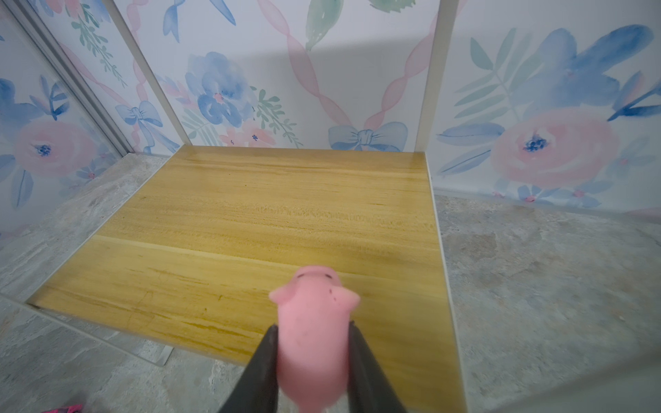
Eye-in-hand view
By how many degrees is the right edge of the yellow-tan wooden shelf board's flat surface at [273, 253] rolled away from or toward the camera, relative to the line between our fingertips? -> toward by 7 degrees
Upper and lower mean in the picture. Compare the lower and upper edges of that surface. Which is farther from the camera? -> upper
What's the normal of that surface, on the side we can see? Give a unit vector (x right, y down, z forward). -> [-0.06, -0.70, -0.72]
